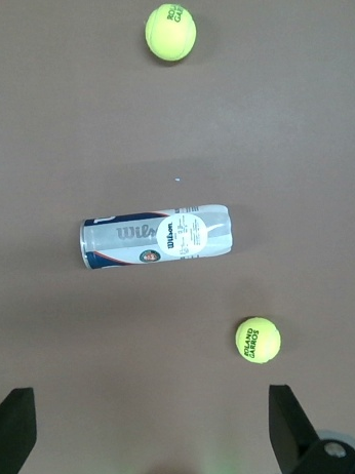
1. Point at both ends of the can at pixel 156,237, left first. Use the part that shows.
80,246 and 231,228
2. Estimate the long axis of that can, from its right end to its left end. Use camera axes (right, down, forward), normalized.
(-0.99, 0.12, -0.01)
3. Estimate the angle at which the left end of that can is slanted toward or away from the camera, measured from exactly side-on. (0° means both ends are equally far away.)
3 deg away
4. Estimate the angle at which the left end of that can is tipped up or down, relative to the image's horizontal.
7 deg down
